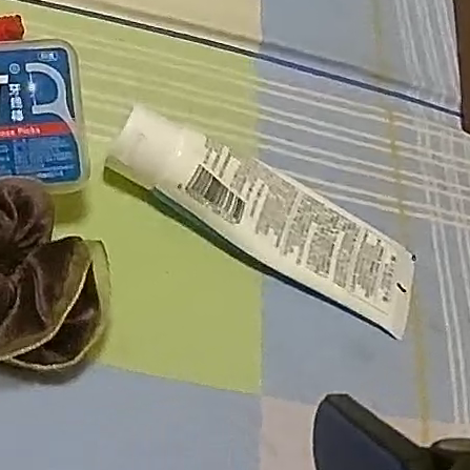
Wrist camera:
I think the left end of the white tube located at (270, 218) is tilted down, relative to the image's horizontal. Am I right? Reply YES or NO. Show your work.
Ends: left (118, 133); right (420, 304)
Result: NO
